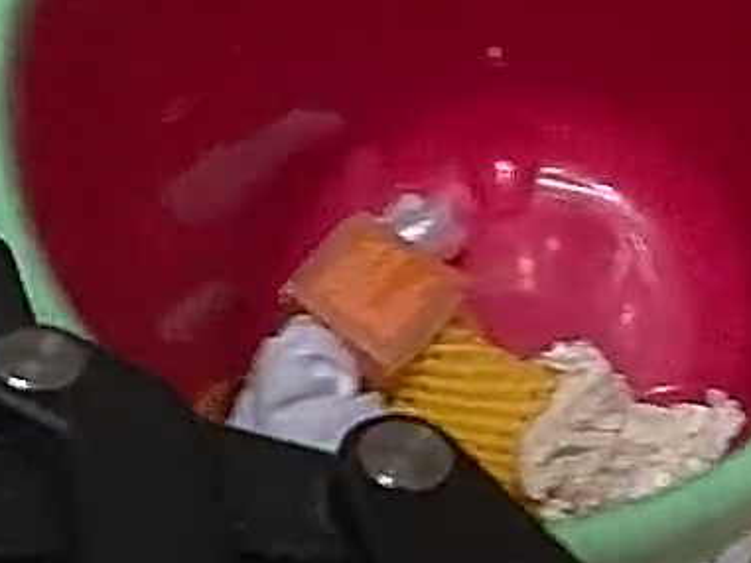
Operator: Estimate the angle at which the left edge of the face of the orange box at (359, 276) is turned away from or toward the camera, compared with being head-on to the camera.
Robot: 2° toward
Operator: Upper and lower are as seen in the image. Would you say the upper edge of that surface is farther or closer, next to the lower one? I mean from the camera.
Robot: Farther
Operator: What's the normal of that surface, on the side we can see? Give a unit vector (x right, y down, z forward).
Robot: [0.04, -0.52, -0.85]
